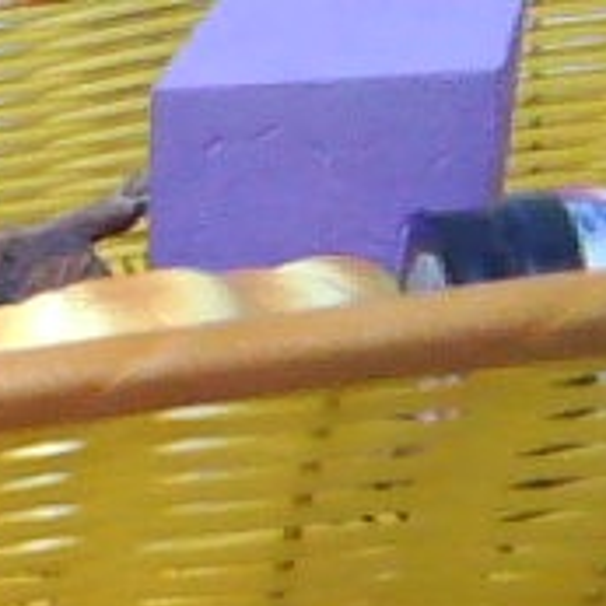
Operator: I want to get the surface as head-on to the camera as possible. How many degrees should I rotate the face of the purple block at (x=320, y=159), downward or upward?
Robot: Turn it 13° upward.
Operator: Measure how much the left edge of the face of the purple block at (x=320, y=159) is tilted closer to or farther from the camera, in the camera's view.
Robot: 8° farther from the camera.
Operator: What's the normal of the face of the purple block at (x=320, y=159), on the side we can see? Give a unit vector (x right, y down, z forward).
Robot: x=-0.14, y=0.29, z=-0.95
